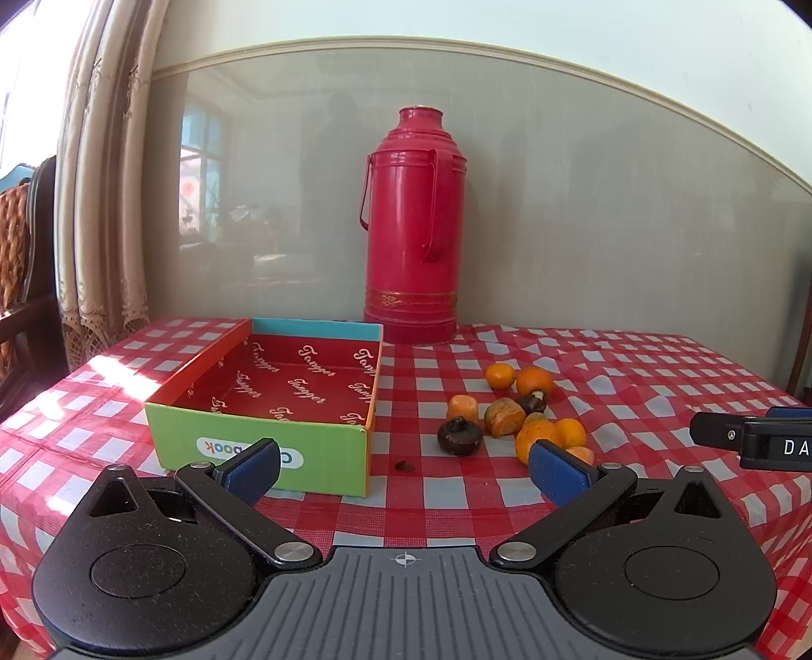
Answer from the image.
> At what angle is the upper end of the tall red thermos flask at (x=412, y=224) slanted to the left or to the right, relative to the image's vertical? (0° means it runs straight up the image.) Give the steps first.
Ends: upper (x=412, y=106); lower (x=412, y=344)
Result: 0°
